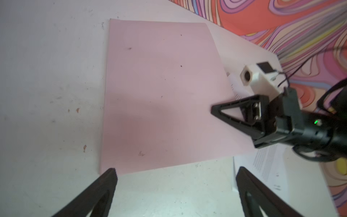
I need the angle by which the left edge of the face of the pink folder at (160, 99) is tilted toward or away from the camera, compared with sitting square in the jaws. toward the camera by 4 degrees
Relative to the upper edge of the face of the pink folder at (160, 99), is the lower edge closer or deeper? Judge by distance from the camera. closer
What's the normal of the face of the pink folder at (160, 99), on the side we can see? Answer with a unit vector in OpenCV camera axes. x=0.07, y=-0.38, z=-0.92
